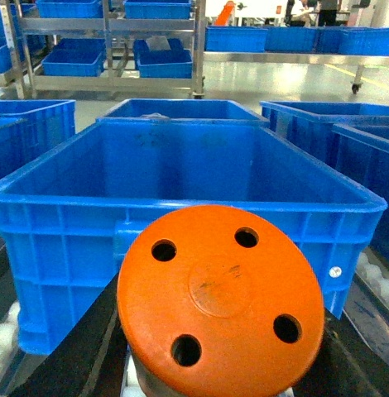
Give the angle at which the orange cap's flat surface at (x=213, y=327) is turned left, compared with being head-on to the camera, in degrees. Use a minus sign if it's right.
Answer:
-6
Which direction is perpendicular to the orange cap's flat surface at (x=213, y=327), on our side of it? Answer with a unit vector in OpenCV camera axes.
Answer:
[0.04, -0.44, -0.89]
